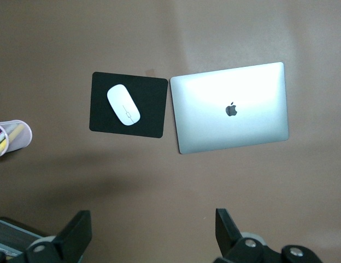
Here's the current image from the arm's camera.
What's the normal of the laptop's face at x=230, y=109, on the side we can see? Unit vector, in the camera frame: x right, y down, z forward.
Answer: (0.00, 0.11, -0.99)
